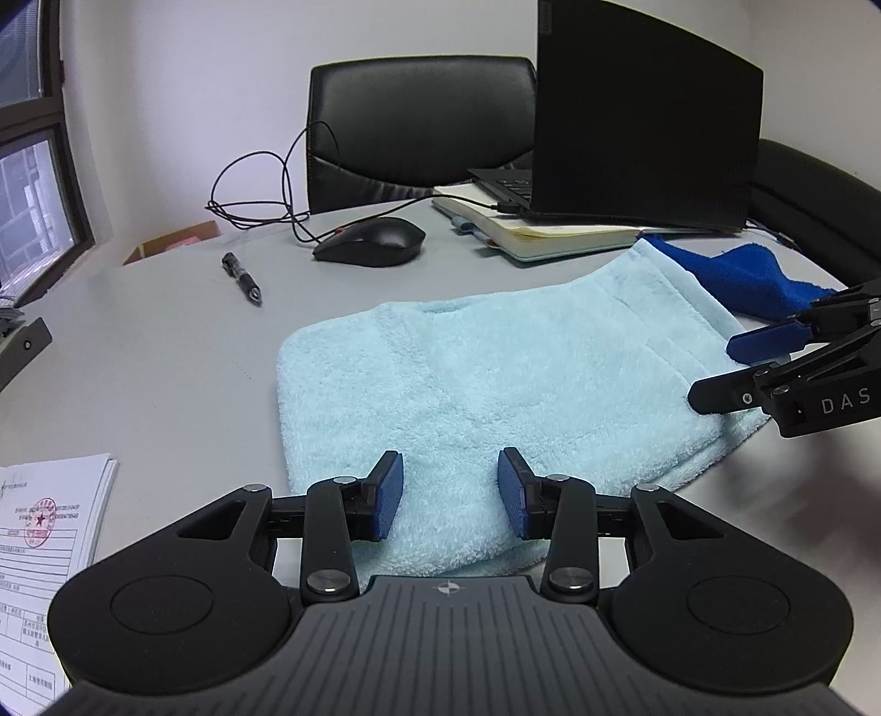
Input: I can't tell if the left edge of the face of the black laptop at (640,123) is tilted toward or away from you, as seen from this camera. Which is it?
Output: toward me
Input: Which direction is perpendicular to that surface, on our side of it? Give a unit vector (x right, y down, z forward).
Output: x=0.22, y=0.55, z=-0.81
